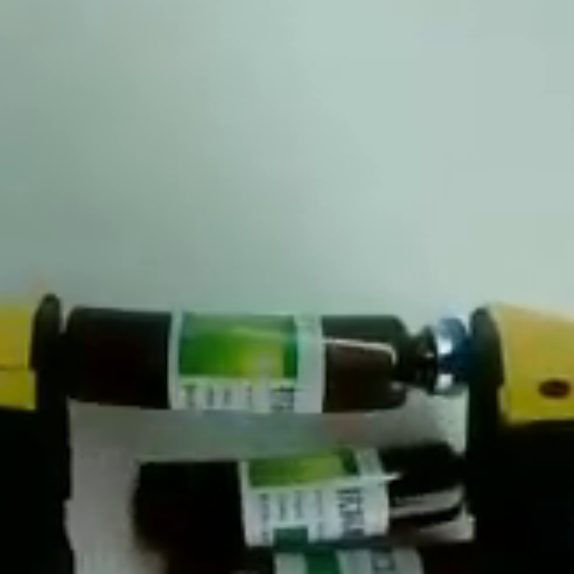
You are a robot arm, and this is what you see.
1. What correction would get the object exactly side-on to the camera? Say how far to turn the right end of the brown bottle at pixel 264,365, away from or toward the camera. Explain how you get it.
Ends: right 468,353; left 61,356
Axis, left to right (right, down, forward): [0.99, 0.00, 0.16]
Result: turn it toward the camera by 8°
